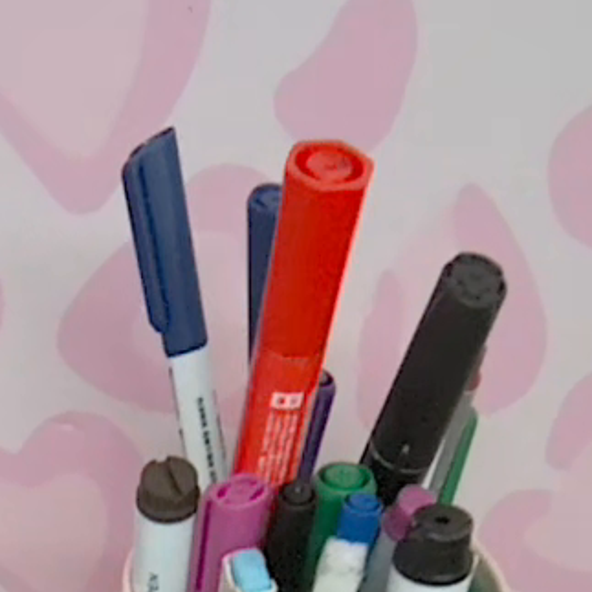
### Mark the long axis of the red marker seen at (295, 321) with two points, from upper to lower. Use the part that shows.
(331, 140) and (263, 481)

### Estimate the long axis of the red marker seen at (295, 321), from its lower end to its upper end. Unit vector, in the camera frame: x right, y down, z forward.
[0.17, -0.87, -0.46]

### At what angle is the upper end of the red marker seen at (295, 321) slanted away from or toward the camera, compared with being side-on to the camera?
28° toward the camera.

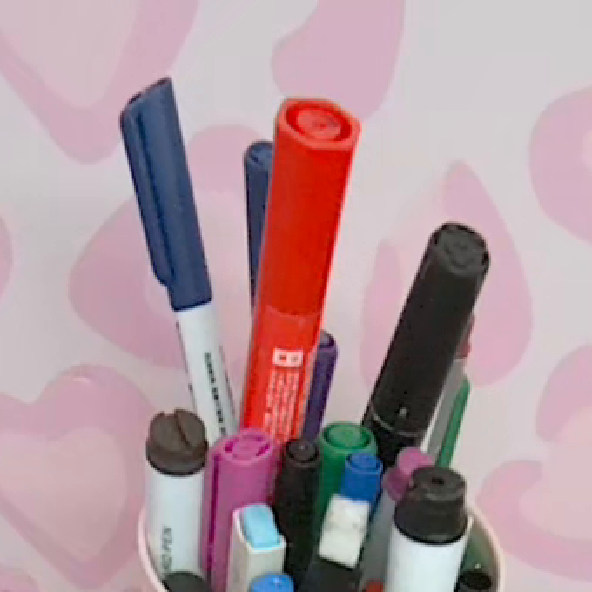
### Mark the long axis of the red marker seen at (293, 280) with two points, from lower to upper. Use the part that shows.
(269, 440) and (319, 100)

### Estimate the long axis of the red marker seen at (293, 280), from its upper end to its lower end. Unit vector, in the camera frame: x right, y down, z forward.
[-0.16, 0.84, 0.51]

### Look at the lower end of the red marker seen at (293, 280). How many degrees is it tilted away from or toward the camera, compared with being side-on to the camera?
31° away from the camera.

